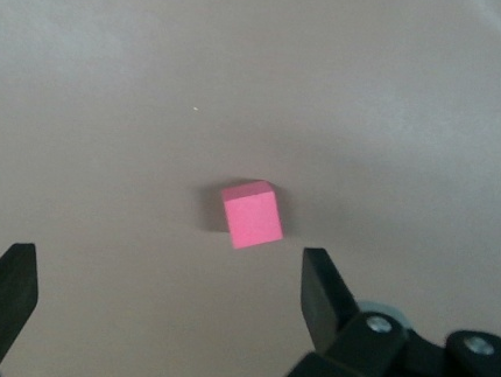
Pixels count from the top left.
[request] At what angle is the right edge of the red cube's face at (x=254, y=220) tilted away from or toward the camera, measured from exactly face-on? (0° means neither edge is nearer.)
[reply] Away from the camera by 6°.
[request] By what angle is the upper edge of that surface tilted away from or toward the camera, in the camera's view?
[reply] Toward the camera by 16°.
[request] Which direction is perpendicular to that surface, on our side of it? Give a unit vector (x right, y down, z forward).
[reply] [0.09, 0.21, -0.97]
